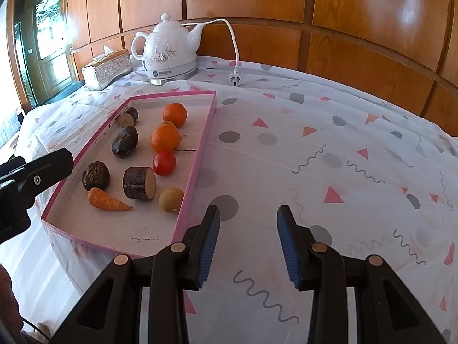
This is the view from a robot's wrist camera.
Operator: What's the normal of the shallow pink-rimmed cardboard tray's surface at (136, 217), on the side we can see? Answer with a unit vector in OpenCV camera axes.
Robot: [-0.04, -0.68, -0.73]
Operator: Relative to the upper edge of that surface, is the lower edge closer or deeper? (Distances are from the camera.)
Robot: closer
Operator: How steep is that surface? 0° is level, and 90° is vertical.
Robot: 2 degrees
